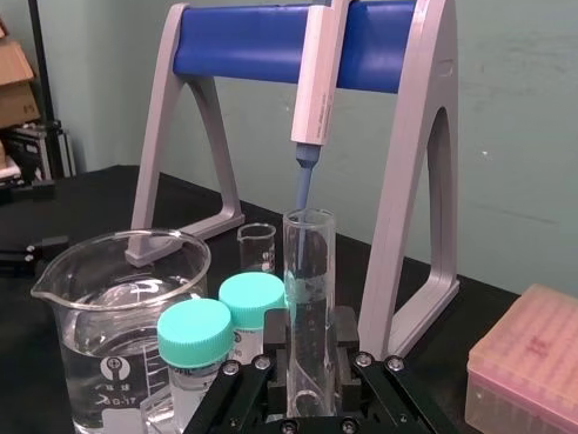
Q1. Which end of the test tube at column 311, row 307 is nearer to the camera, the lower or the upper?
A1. upper

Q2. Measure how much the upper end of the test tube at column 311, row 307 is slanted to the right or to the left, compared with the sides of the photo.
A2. 0°

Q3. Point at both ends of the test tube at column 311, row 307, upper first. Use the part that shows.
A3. column 312, row 210 and column 311, row 417

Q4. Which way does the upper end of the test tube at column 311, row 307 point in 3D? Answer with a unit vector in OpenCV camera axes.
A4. (0.00, -0.98, -0.20)

